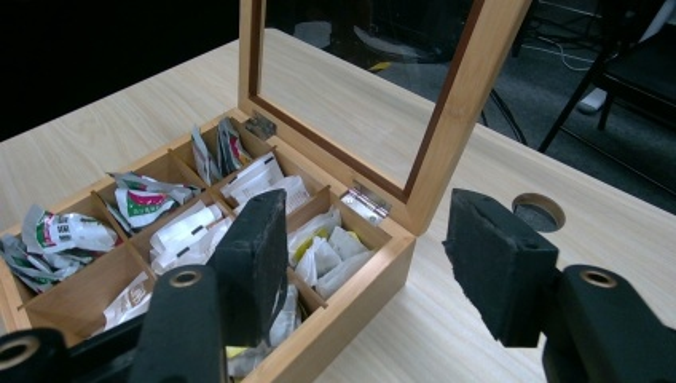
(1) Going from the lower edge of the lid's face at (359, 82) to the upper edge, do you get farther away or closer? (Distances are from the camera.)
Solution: Closer
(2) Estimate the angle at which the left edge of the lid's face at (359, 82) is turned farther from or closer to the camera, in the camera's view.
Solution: 41° farther
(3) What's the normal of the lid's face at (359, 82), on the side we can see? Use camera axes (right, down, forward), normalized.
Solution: [-0.70, 0.33, -0.64]
